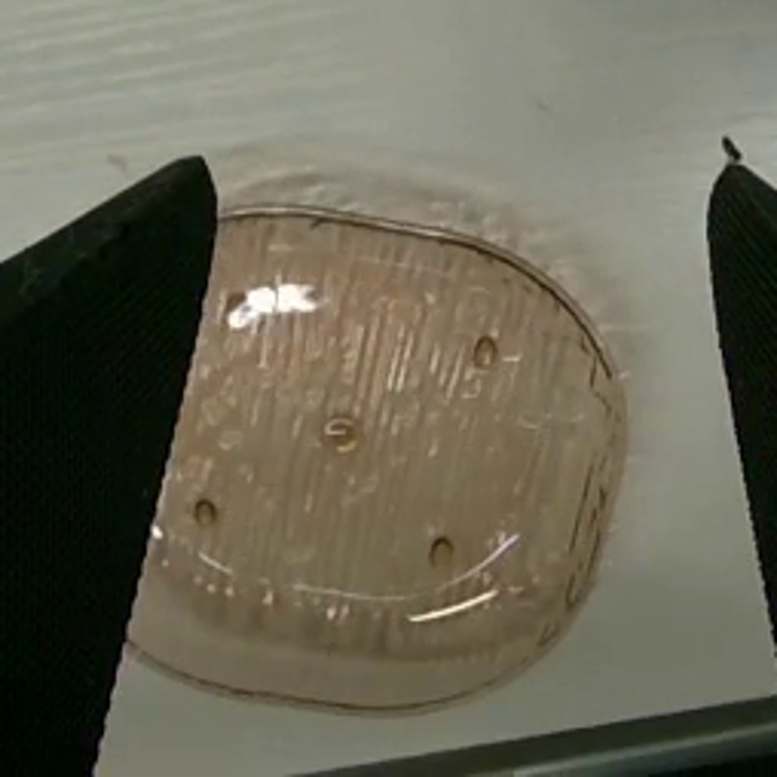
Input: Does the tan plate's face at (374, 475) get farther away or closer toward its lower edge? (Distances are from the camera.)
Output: Farther away
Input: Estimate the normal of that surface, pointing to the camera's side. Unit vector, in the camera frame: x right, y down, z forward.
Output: [-0.10, 0.51, -0.85]
